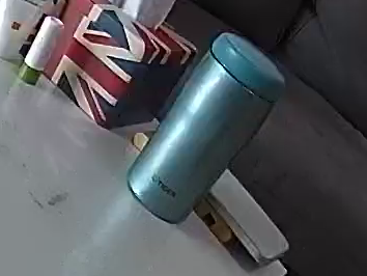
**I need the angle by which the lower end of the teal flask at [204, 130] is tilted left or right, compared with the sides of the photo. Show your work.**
Ends: lower [145, 209]; upper [259, 50]
Result: 36 deg left

